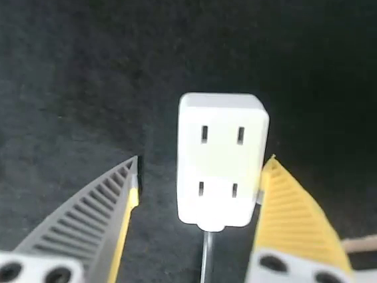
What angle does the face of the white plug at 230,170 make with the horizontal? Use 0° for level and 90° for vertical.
12 degrees
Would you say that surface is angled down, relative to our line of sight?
yes
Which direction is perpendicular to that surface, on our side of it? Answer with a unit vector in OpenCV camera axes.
(-0.01, 0.53, -0.85)
